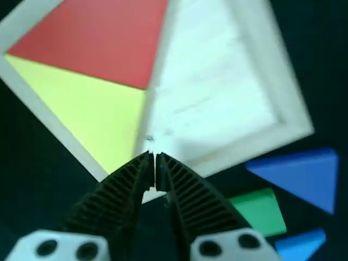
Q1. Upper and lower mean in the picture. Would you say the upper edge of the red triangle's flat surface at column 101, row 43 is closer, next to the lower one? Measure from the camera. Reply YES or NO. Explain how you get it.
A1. Normal (right, down, forward): (0.02, 0.52, -0.86)
Result: YES

